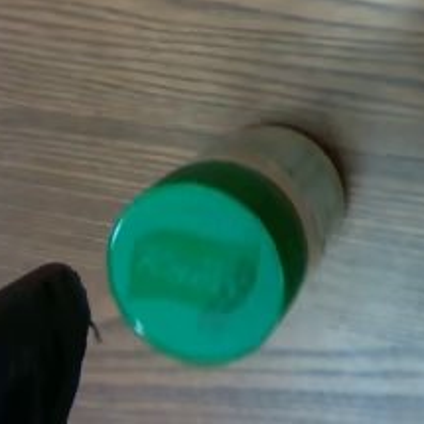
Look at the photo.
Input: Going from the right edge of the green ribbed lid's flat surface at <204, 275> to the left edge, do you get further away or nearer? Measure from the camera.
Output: Further away.
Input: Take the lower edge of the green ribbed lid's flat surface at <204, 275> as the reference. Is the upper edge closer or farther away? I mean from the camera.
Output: Closer.
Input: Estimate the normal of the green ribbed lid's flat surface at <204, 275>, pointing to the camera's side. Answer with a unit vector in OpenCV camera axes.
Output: x=-0.40, y=0.32, z=-0.86
